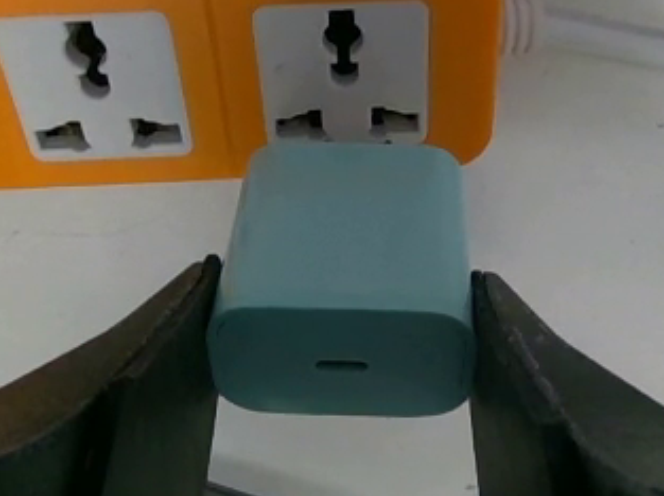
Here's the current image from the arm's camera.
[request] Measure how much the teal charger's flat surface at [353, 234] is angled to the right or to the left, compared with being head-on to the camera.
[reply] 0°.
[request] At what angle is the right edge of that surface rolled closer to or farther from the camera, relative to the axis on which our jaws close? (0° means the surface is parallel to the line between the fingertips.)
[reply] 1° farther.
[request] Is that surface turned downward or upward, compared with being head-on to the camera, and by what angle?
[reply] 48° up.
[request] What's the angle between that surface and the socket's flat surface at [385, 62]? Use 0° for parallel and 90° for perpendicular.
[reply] 90°.
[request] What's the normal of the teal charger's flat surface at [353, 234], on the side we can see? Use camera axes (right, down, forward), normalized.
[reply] (-0.02, -0.73, -0.68)
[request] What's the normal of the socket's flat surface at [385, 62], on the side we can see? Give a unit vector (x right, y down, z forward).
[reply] (0.00, 0.68, -0.73)
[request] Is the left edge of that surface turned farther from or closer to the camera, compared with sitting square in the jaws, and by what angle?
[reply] 4° closer.
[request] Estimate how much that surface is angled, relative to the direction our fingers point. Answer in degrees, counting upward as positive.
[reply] 12
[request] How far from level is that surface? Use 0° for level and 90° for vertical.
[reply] 1°.
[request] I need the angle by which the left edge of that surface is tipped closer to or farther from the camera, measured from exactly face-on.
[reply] 3° closer.
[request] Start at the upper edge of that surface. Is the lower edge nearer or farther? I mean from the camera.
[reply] Farther.
